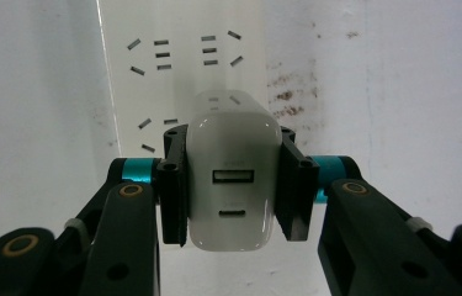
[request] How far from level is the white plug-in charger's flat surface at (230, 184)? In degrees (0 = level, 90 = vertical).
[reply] 10 degrees.
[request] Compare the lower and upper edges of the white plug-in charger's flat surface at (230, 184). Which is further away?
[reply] Lower.
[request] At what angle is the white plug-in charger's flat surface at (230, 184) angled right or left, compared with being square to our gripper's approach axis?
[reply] 0 degrees.
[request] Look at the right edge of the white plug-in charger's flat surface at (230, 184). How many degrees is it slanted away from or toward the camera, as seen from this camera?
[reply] 7 degrees away.
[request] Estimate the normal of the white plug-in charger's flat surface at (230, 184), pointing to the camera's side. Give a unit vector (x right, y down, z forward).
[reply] (0.11, 0.30, -0.95)
